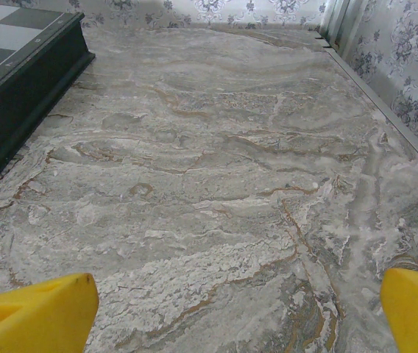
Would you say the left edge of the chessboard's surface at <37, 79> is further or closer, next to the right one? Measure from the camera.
Closer.

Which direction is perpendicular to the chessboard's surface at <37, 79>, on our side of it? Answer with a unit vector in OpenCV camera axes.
x=0.99, y=0.12, z=-0.05

